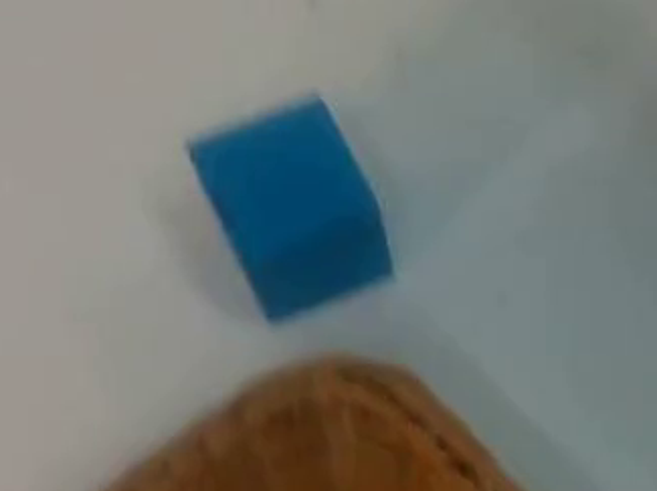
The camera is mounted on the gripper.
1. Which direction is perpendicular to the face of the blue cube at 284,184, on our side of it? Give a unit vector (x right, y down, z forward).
x=-0.13, y=-0.52, z=-0.85
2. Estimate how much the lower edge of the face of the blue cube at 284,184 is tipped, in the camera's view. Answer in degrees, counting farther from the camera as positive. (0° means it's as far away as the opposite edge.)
-34
